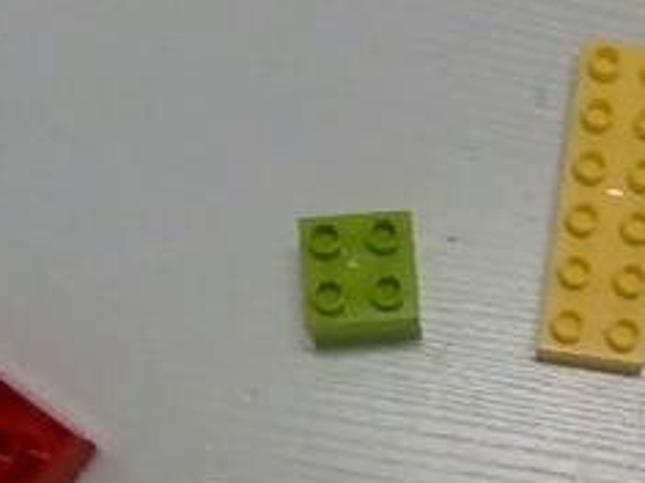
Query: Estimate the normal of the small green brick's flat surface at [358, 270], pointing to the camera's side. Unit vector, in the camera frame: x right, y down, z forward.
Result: x=-0.11, y=-0.33, z=-0.94
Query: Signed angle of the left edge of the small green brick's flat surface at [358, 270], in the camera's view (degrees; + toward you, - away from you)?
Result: -5
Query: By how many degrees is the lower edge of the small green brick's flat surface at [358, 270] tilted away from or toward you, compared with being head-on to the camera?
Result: 18 degrees toward.
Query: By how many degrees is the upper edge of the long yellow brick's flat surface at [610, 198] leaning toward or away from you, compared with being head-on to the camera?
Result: 23 degrees away.
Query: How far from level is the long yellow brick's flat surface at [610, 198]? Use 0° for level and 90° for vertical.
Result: 0 degrees.
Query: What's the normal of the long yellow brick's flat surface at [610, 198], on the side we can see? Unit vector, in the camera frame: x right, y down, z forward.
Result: x=-0.13, y=-0.35, z=-0.93
